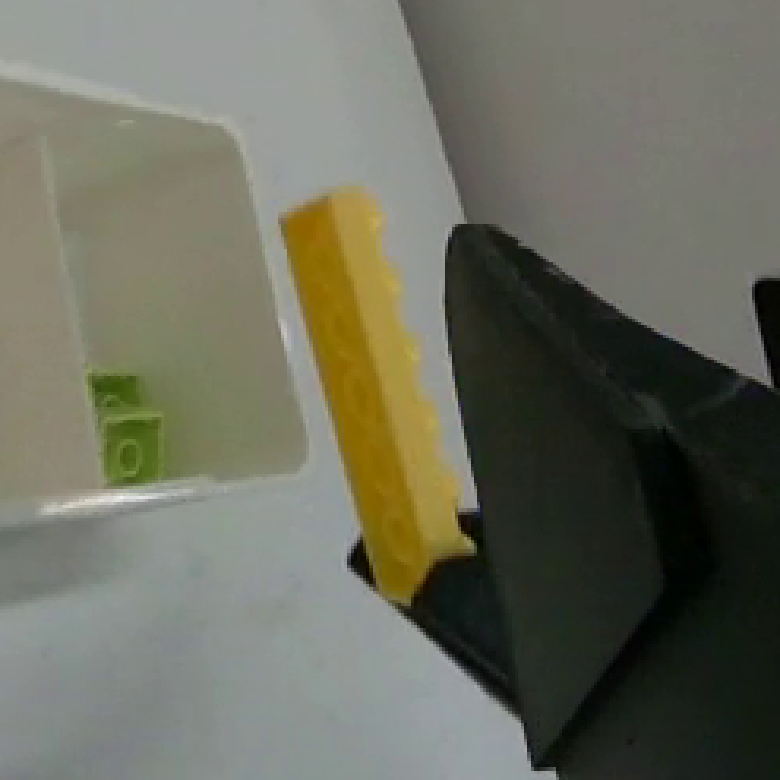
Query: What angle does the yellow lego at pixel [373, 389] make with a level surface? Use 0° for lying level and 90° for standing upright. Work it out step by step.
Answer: Ends: lower [431, 595]; upper [318, 196]
Axis, upper to lower (right, down, forward): x=0.27, y=0.96, z=-0.06
Up: x=0.82, y=-0.26, z=-0.51
Result: 0 deg
